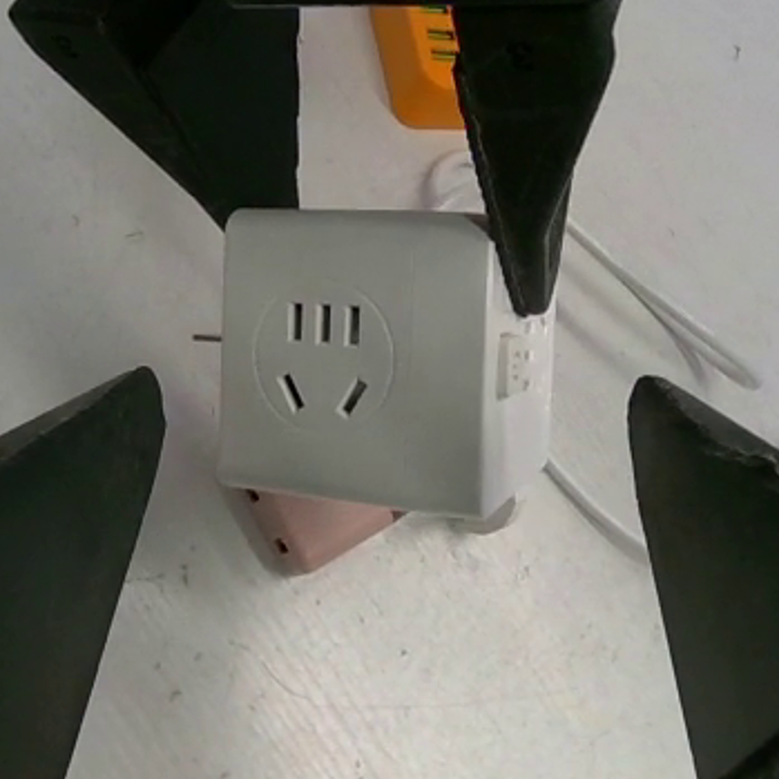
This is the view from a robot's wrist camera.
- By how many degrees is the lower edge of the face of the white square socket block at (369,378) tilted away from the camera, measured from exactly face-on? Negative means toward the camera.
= 5
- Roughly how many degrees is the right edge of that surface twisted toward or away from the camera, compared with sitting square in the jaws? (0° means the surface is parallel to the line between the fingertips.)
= toward the camera by 16°
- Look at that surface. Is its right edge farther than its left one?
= no
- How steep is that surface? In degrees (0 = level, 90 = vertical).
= 45°
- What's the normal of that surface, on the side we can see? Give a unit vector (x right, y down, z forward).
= x=-0.33, y=0.10, z=-0.94
